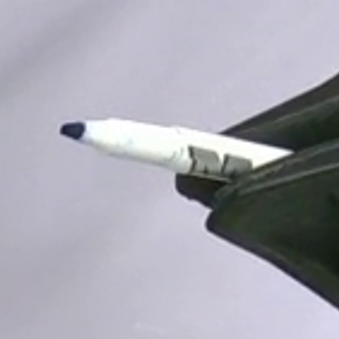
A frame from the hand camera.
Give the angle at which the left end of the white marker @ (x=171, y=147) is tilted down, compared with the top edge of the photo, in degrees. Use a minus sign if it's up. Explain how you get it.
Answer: Ends: left (x=61, y=129); right (x=284, y=166)
Result: -10
